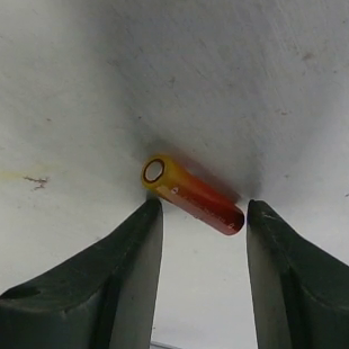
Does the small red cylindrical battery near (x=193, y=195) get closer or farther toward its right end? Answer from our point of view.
farther

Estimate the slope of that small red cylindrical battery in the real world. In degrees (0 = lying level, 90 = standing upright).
4°

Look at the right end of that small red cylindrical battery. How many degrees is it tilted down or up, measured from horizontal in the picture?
down by 33°

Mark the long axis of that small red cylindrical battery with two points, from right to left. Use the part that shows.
(x=241, y=226) and (x=145, y=163)

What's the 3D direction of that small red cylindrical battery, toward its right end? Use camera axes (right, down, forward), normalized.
[0.64, 0.43, 0.63]

